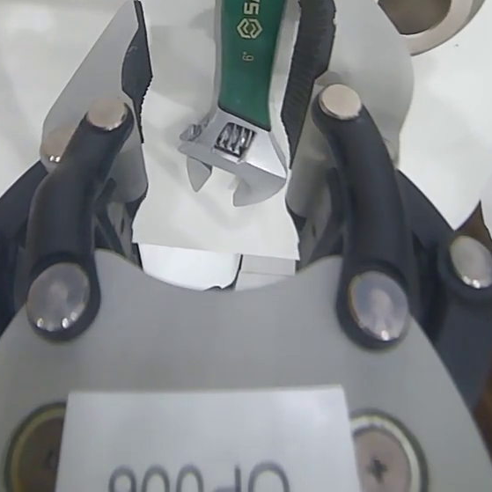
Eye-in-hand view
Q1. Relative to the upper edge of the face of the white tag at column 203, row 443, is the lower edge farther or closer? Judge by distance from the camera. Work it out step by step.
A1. Normal (right, down, forward): (0.04, -0.49, -0.87)
Result: closer

